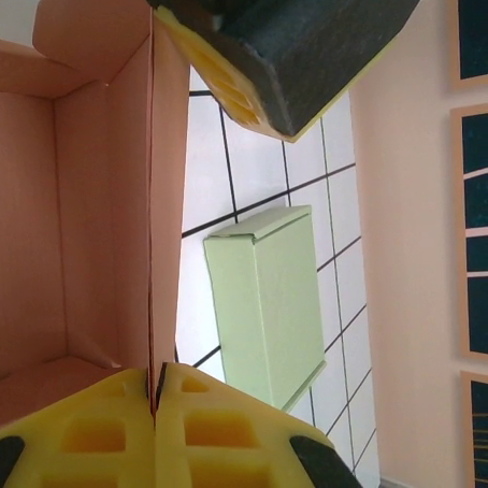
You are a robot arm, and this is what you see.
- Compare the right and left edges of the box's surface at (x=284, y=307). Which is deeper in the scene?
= Right
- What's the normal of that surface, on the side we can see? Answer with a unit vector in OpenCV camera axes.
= [0.85, 0.02, -0.53]
